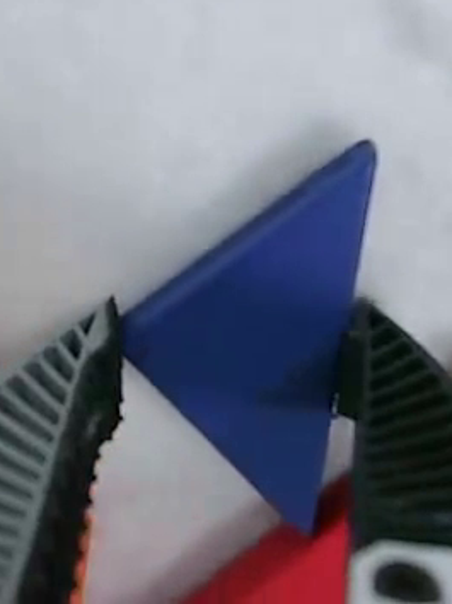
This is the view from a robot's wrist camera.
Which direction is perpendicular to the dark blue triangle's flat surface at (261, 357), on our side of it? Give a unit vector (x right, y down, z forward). x=0.04, y=0.50, z=-0.87
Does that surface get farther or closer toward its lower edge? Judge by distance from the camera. farther
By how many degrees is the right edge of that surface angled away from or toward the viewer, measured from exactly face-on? away from the viewer by 5°
